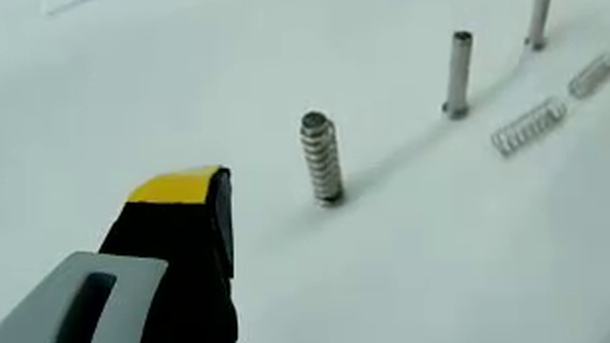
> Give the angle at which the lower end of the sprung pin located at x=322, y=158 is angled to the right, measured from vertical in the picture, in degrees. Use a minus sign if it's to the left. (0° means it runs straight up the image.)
10
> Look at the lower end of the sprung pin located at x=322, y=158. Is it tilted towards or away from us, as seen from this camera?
away
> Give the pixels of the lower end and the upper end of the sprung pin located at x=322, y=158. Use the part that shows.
x=331, y=205 and x=314, y=111
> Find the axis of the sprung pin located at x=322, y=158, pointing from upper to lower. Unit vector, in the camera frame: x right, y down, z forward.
[0.13, 0.63, 0.77]
